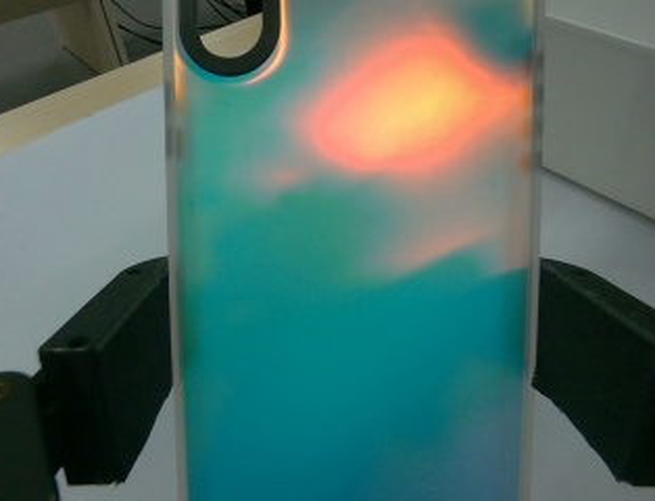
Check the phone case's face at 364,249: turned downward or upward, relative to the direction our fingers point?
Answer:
Up
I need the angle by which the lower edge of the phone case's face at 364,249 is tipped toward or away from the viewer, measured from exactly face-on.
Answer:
4° away
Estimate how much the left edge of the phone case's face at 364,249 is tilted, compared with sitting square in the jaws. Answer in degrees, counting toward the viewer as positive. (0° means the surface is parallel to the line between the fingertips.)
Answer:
0
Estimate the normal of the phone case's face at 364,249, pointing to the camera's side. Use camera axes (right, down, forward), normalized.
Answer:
x=0.03, y=0.07, z=-1.00
